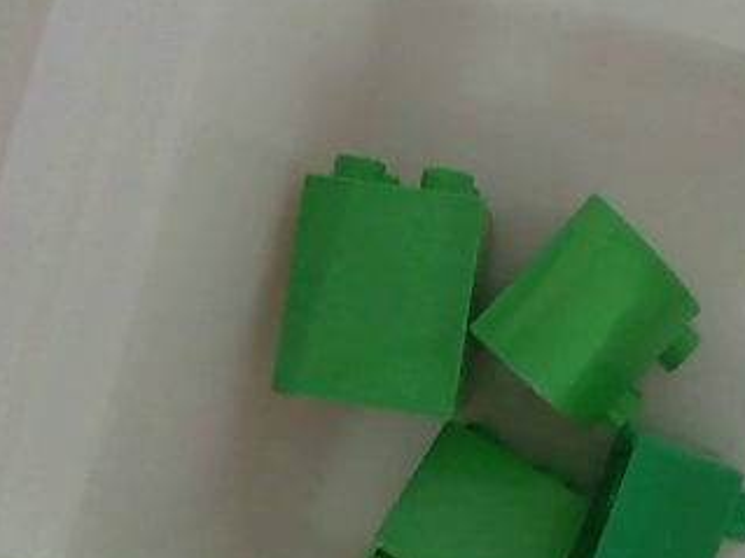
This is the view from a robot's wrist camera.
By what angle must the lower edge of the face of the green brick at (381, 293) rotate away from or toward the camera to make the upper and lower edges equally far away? Turn it 4 degrees away from the camera
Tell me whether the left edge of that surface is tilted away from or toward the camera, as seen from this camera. Away
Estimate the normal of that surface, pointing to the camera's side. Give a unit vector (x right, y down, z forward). x=-0.16, y=-0.08, z=-0.98
